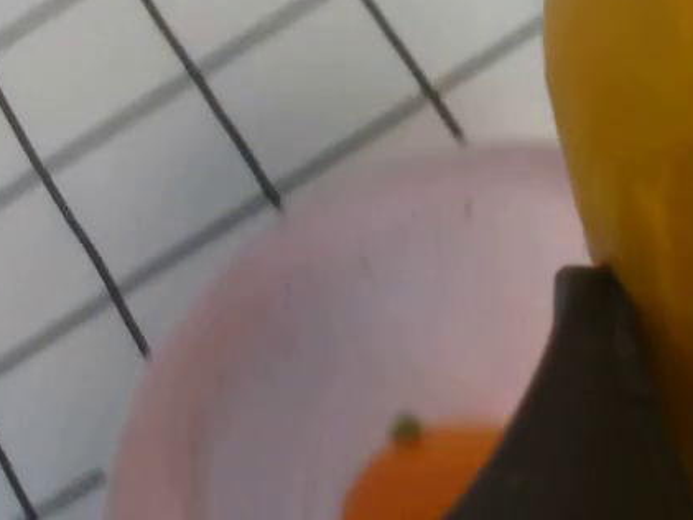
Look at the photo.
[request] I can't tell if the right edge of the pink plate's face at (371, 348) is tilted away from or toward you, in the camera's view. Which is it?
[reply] toward
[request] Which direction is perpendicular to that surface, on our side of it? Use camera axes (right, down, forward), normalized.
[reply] x=-0.31, y=0.05, z=-0.95
